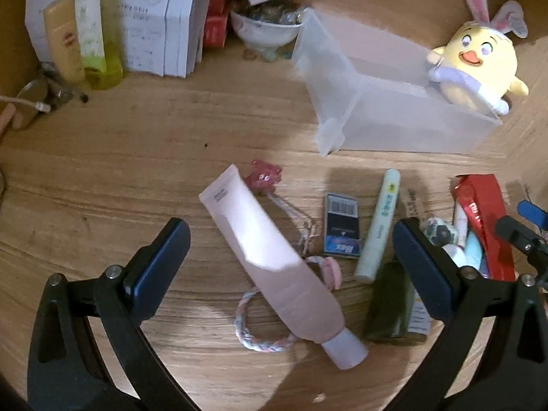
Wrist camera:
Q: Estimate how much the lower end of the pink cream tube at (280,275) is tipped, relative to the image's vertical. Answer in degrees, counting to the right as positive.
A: 38
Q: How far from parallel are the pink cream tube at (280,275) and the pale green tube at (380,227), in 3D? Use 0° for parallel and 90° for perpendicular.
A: 66 degrees.
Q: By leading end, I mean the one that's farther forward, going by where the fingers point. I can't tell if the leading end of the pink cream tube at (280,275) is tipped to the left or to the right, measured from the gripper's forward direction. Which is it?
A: Left.
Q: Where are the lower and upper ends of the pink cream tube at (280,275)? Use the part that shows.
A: (359,363) and (212,177)
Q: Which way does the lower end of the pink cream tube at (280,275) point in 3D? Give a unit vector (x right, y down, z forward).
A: (0.58, 0.77, -0.26)
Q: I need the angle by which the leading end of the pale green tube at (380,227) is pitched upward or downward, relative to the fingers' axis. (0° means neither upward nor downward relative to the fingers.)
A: Up by 28 degrees.
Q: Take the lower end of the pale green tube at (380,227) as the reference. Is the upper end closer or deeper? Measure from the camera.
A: Deeper.
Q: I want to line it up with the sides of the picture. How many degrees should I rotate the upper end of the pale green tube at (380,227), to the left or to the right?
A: Turn it left by 16 degrees.
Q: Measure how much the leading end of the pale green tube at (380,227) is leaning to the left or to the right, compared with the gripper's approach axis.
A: Right by 30 degrees.
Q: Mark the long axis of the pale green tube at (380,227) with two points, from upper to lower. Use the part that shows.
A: (394,169) and (362,283)
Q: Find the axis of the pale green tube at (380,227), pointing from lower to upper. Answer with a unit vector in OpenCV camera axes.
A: (0.48, -0.74, 0.47)
